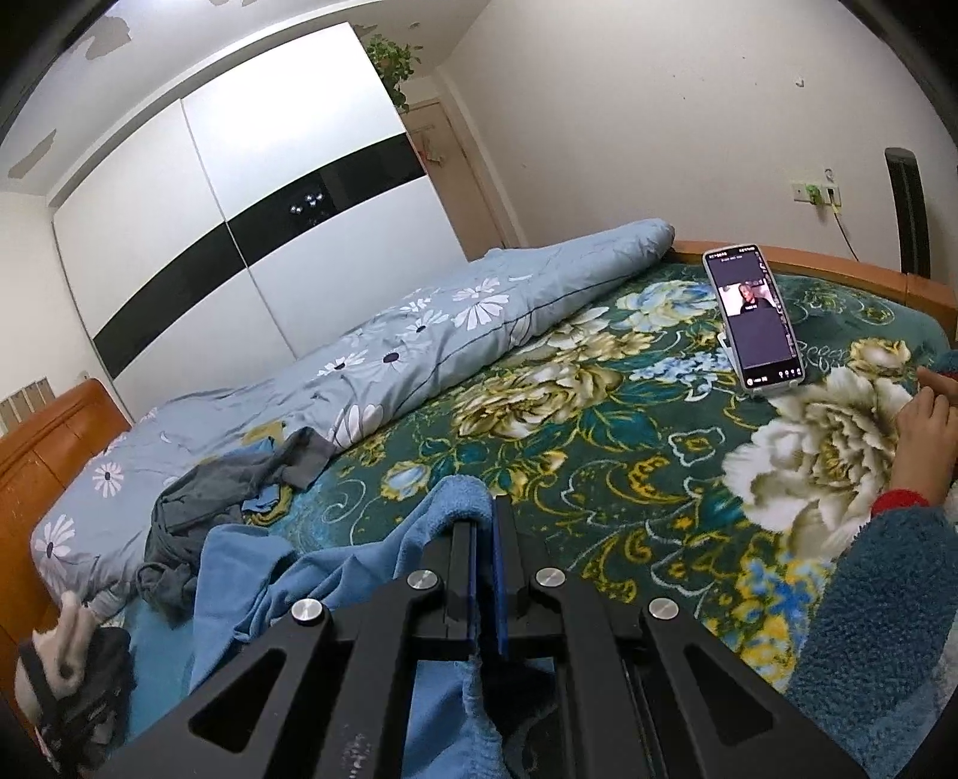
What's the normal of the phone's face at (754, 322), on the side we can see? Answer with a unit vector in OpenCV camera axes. [-0.51, -0.20, -0.83]
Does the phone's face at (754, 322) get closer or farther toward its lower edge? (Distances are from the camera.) closer
